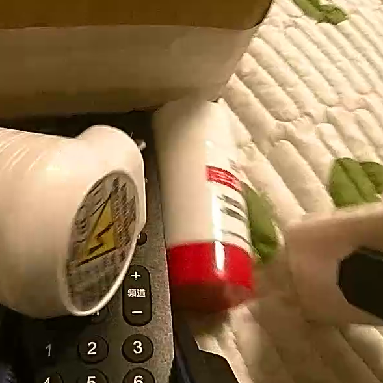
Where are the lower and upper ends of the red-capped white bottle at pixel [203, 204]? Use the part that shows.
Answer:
[213, 311] and [188, 98]
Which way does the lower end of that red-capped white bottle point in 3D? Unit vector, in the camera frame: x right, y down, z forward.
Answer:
x=0.09, y=0.83, z=-0.55
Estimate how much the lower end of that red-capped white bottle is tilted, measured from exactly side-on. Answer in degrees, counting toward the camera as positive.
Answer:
34
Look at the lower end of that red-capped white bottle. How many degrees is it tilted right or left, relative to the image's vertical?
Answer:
7 degrees right
